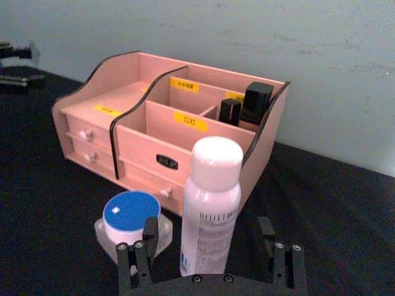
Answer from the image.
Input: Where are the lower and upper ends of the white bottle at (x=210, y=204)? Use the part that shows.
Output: (x=200, y=279) and (x=219, y=136)
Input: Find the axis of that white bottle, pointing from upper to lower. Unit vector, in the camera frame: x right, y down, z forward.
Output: [-0.08, 0.89, 0.45]
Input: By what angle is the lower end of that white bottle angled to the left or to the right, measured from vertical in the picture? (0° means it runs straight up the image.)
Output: 7° left
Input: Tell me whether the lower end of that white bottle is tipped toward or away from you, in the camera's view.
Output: away
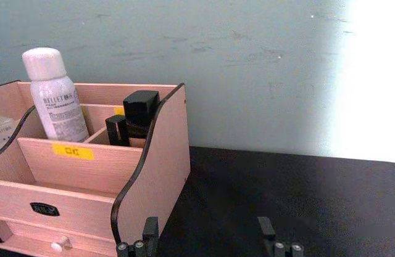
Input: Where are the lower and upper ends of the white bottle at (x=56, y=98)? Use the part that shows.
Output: (x=72, y=144) and (x=37, y=47)
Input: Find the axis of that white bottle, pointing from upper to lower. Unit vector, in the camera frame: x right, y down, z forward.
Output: [0.11, 0.93, 0.35]
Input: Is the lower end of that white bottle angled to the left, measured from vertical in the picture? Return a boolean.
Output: false
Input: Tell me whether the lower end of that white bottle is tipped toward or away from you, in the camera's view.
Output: away
